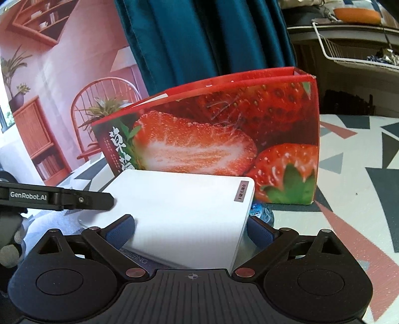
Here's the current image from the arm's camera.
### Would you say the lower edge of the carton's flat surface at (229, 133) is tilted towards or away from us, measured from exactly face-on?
Away from us

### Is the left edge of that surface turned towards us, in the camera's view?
No

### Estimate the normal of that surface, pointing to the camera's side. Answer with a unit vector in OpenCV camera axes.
[-0.41, 0.50, -0.76]

